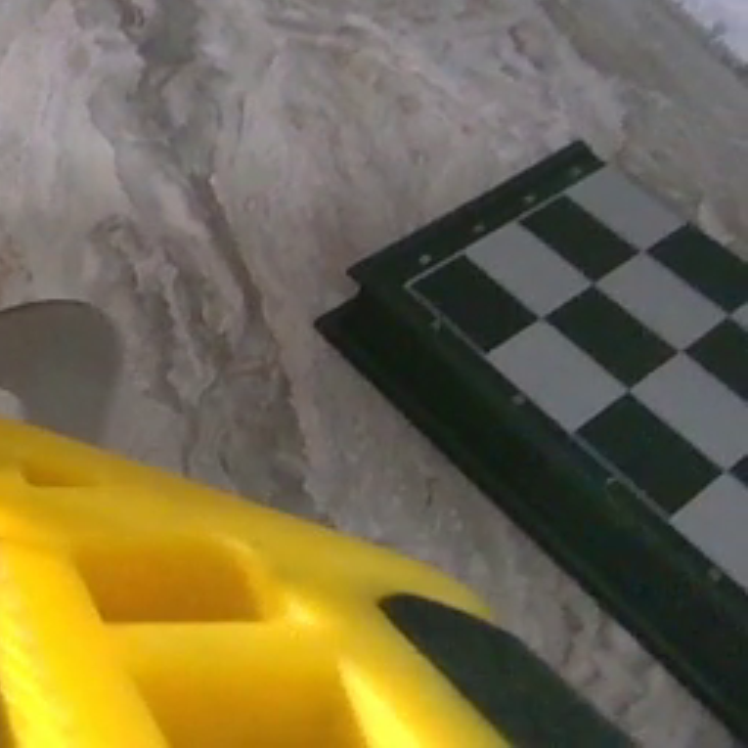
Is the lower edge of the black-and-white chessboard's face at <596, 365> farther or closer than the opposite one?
closer
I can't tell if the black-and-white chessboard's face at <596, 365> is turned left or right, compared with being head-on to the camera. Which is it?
right
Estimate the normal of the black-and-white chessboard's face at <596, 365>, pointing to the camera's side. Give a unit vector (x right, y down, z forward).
[0.40, -0.55, -0.73]
